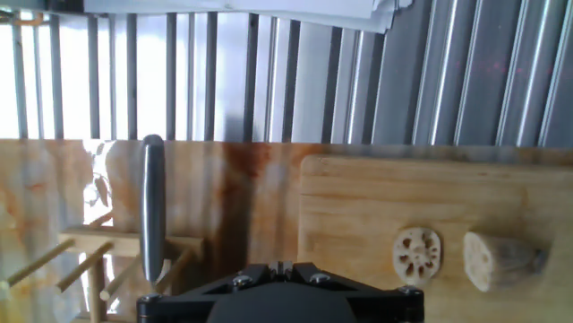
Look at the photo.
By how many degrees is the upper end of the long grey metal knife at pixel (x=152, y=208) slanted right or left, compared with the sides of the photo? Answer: right by 1 degree
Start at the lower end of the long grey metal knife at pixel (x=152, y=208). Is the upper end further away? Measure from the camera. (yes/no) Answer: no
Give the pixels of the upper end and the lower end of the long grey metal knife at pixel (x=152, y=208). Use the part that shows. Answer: (x=153, y=134) and (x=151, y=285)
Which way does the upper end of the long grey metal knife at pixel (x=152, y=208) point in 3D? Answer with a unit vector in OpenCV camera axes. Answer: x=0.07, y=-0.98, z=-0.20
